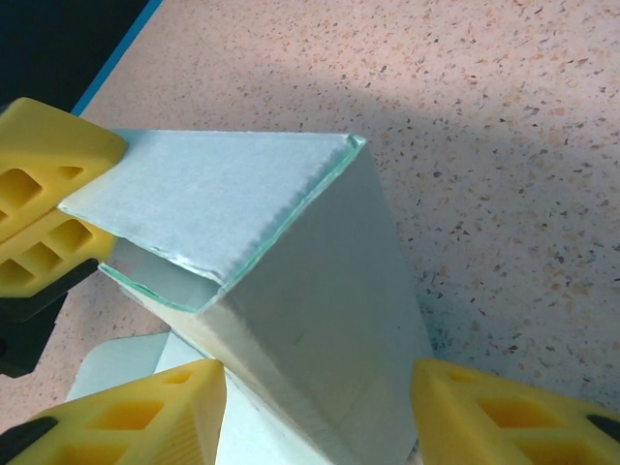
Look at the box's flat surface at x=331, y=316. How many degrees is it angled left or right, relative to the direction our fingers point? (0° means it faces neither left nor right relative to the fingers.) 42° right
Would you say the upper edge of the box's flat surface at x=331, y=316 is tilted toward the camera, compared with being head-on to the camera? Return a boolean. true
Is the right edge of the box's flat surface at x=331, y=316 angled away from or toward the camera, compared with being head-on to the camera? away
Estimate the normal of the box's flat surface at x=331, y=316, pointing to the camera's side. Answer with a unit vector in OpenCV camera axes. [0.66, 0.25, -0.71]
